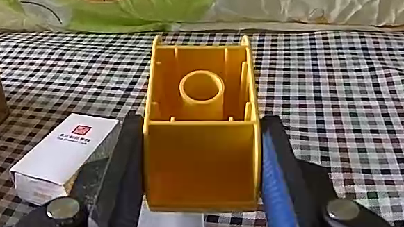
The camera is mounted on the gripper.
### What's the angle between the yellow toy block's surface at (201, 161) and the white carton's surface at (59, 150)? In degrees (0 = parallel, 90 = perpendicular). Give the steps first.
Normal (right, down, forward): (0.05, 0.39, -0.92)
Other normal: (-0.03, -0.85, -0.52)
Result: 81°.

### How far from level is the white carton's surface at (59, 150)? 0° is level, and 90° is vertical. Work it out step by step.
Normal (right, down, forward): (-0.03, -0.85, -0.52)
Up: (-0.04, -0.84, -0.53)
Result: 1°.

